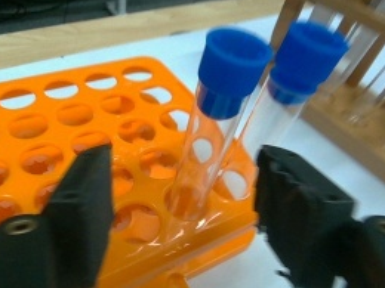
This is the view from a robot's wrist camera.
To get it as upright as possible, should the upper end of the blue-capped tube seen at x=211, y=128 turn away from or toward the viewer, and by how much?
Turn it away from the viewer by 1°
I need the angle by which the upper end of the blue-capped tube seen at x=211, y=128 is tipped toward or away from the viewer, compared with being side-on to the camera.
Toward by 46°
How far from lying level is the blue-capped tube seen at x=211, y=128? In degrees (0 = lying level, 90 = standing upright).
89°
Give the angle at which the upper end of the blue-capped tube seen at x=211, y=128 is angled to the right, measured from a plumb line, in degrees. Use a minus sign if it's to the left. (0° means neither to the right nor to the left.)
0
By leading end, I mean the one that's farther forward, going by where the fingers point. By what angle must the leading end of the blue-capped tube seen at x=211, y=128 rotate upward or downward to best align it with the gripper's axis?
Turn it up by 58°
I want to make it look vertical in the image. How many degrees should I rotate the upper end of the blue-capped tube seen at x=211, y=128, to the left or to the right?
Turn it left by 17°
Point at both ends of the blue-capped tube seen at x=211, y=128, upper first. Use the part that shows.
x=242, y=29 and x=183, y=220
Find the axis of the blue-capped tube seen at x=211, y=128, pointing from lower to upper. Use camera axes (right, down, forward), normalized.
x=0.17, y=-0.69, z=-0.71
